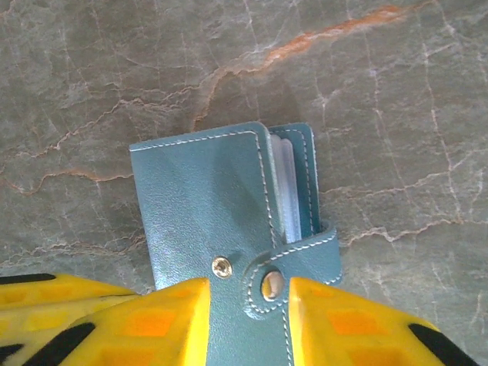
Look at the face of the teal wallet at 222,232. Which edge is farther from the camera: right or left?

left

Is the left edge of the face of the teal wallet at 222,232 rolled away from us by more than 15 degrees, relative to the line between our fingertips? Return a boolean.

true

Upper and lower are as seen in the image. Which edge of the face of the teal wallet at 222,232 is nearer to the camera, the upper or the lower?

upper

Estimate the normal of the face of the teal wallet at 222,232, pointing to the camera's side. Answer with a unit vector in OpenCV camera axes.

(-0.43, 0.19, -0.89)

